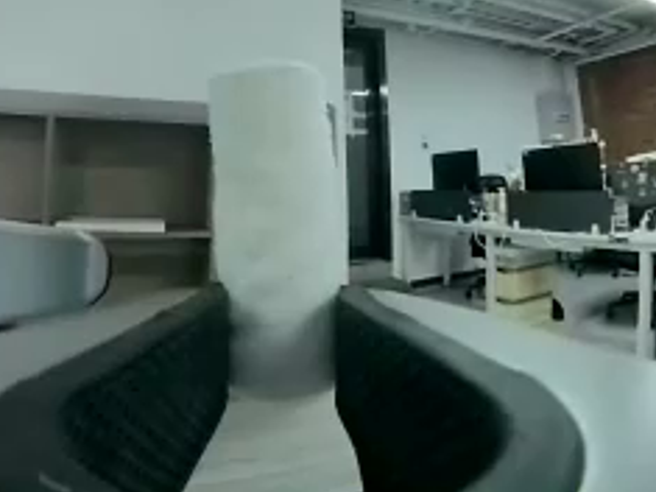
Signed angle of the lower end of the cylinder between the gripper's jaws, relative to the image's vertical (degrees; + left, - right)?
-3

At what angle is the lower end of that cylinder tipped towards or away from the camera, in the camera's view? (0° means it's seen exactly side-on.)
away from the camera by 7°

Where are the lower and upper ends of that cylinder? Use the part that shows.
288,399 and 272,63

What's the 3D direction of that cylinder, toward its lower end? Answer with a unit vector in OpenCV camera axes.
x=0.05, y=0.99, z=0.16

